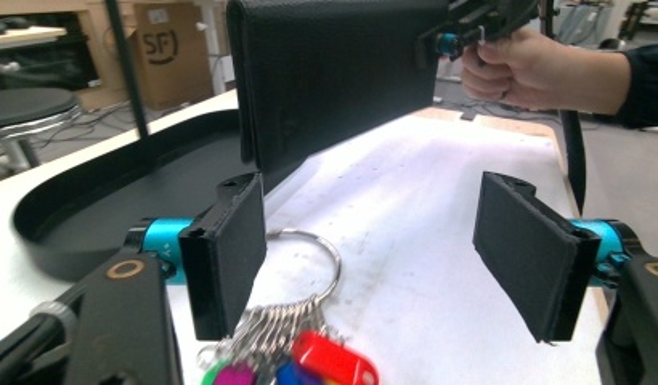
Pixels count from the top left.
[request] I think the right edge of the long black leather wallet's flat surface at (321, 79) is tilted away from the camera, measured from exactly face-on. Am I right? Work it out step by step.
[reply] Normal (right, down, forward): [0.66, 0.35, -0.67]
Result: yes
